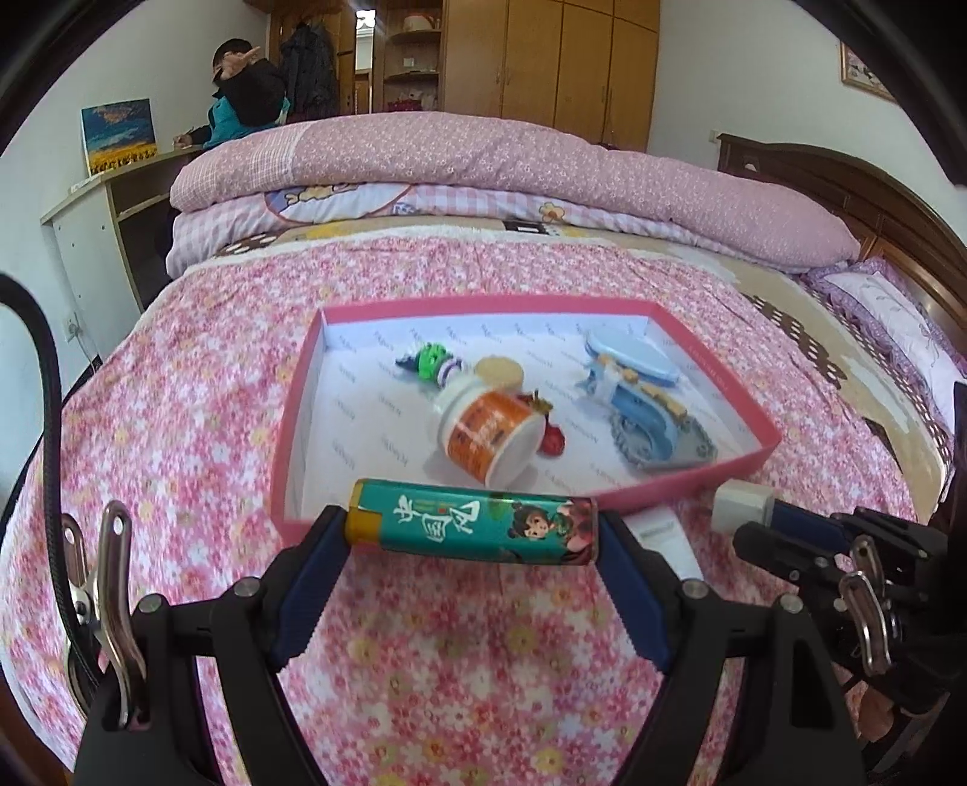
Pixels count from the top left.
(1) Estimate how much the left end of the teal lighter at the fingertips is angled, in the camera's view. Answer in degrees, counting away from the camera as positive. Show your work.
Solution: Ends: left <348, 509>; right <599, 535>
Axis, right to left (right, down, forward): [-1.00, -0.08, 0.06]
Result: 3
